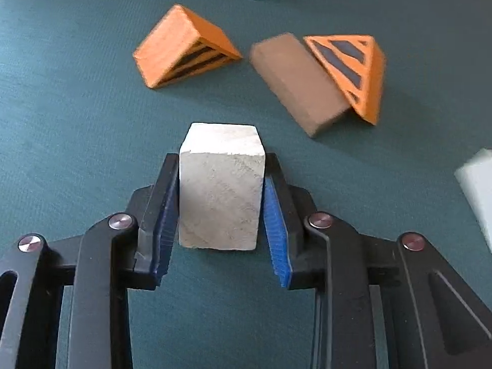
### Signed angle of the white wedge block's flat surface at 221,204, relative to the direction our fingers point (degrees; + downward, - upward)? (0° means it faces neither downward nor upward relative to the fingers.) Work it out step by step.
Normal (right, down, forward): (0.04, 0.44, -0.90)
Fingers: (-0.07, -0.56, 0.82)
Result: -8

